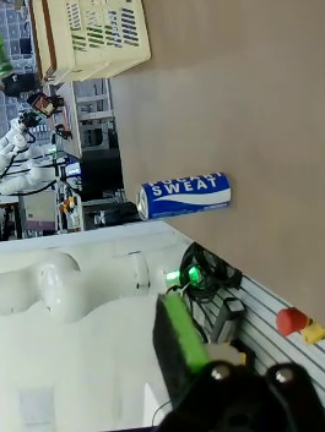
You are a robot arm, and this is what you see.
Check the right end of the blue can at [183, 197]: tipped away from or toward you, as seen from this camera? Away.
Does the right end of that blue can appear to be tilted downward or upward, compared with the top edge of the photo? Up.
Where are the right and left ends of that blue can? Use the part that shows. [229, 187] and [137, 205]
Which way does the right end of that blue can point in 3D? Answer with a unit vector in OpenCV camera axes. (0.97, -0.18, 0.18)
